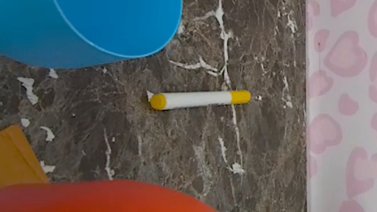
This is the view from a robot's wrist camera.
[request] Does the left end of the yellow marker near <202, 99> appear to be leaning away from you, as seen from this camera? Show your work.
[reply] Ends: left <150, 101>; right <251, 97>
Axis, right to left (right, down, forward): x=-0.68, y=0.03, z=-0.73
Result: no
